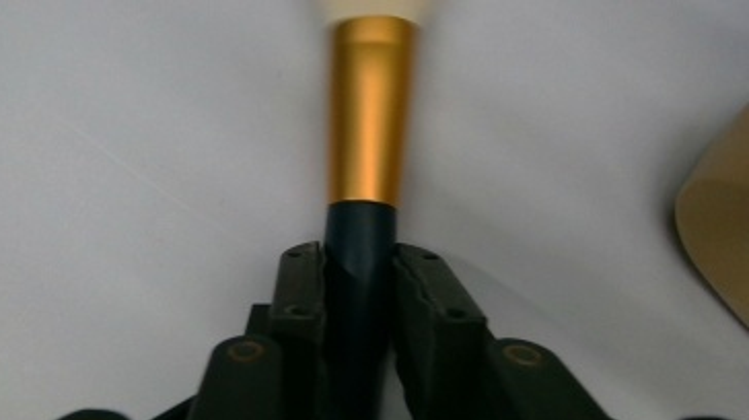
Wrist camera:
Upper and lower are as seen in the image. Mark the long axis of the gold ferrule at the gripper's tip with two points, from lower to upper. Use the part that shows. (362, 205) and (376, 16)
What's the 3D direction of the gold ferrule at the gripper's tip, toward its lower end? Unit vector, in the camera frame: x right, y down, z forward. [-0.07, 0.99, -0.11]
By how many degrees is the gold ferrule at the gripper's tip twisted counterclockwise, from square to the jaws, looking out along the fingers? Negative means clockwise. -5
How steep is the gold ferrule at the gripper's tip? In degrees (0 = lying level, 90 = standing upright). 8 degrees
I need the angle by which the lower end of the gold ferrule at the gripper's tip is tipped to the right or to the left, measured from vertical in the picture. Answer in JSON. {"direction": "left", "degrees": 4}
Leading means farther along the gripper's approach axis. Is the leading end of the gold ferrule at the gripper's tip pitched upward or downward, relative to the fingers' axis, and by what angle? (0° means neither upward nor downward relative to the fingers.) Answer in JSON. {"direction": "up", "degrees": 71}
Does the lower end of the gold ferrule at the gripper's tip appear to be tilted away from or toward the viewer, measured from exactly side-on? Toward
